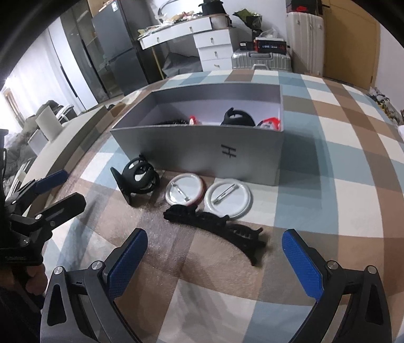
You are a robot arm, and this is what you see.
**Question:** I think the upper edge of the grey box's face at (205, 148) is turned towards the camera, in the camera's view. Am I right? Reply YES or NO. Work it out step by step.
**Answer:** Normal (right, down, forward): (-0.34, 0.76, -0.56)
Result: YES

